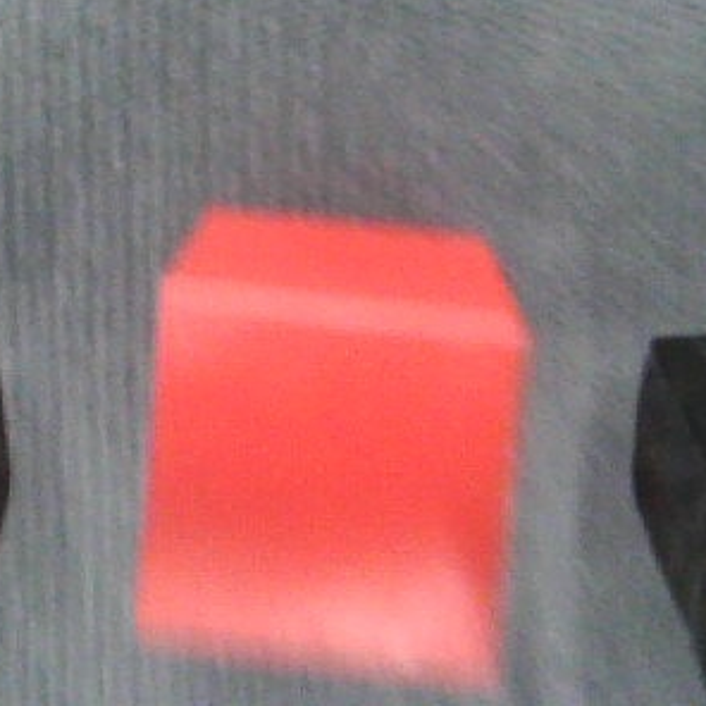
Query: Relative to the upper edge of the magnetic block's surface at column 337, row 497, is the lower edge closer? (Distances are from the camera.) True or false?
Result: False.
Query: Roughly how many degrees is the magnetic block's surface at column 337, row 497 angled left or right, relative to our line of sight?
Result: 2° left.
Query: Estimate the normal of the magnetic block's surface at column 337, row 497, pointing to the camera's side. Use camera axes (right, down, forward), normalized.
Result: [-0.02, 0.24, -0.97]
